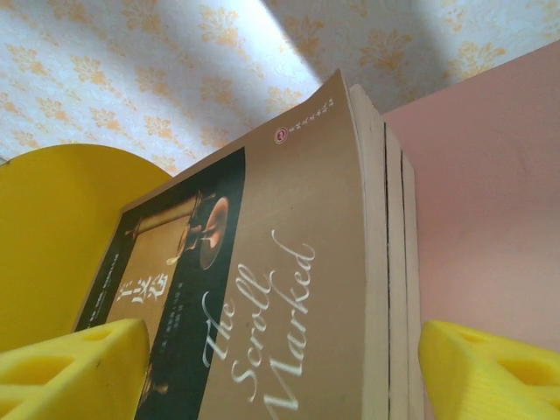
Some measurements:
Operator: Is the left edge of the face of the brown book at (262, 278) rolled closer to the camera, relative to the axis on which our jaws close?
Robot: nope
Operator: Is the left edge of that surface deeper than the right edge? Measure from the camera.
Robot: yep
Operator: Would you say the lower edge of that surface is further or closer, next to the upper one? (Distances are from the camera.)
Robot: closer
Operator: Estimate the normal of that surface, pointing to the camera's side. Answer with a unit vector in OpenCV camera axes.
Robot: (-0.66, -0.40, -0.63)
